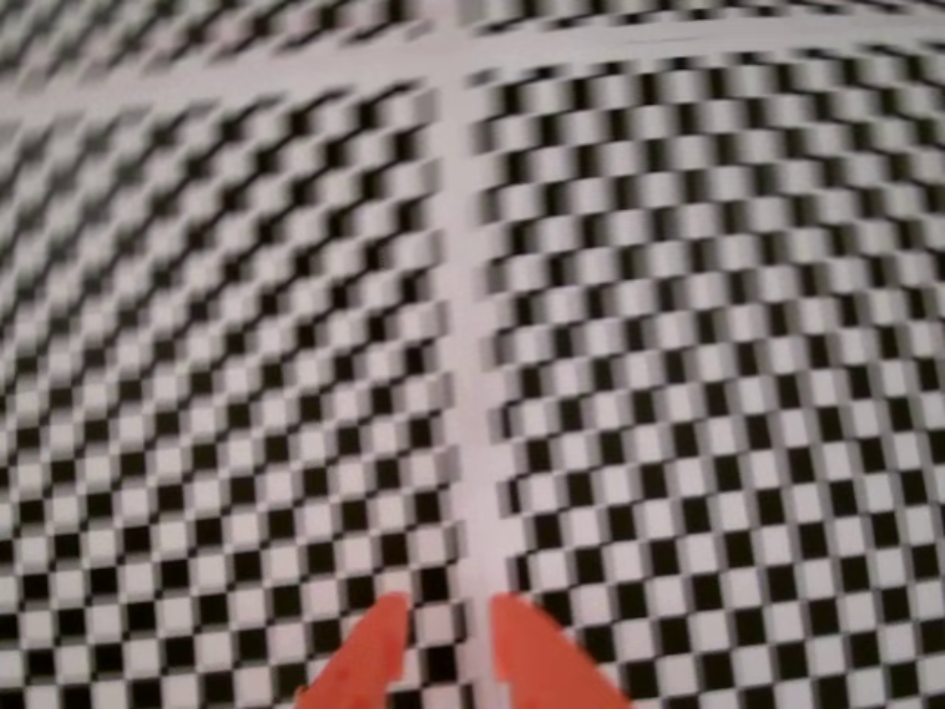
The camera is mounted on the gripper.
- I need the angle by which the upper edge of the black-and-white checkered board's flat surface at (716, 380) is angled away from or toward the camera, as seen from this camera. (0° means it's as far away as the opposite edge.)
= away from the camera by 1 degree
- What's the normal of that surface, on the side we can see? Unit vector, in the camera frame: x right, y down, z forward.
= (0.02, -0.07, -1.00)
